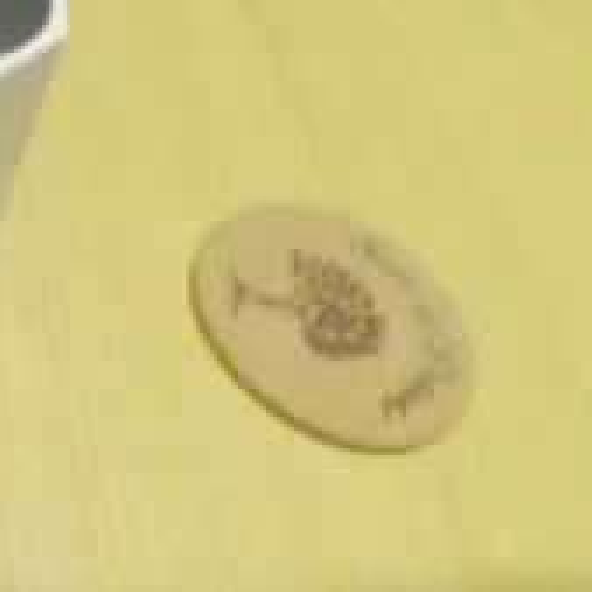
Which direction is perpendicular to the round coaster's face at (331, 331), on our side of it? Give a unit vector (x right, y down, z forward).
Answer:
[0.45, -0.63, -0.64]
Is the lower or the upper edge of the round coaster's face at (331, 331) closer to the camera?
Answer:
The lower edge
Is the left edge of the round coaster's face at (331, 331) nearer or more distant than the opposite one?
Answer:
Nearer
